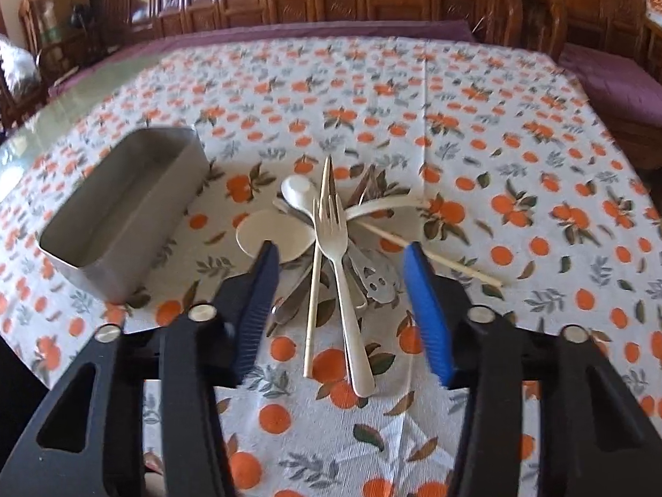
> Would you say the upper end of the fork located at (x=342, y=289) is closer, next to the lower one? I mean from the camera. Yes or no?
No.
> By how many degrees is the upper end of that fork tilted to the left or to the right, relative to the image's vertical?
Left by 11°.
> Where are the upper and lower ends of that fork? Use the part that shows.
(x=321, y=178) and (x=365, y=397)
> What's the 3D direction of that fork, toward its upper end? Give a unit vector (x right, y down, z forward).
x=-0.15, y=-0.82, z=0.55
